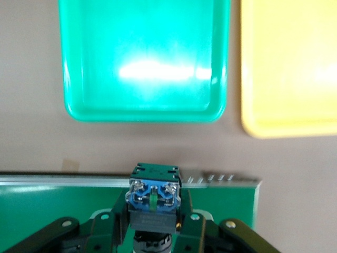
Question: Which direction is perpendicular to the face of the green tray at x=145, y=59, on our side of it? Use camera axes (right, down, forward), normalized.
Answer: x=0.01, y=0.13, z=-0.99

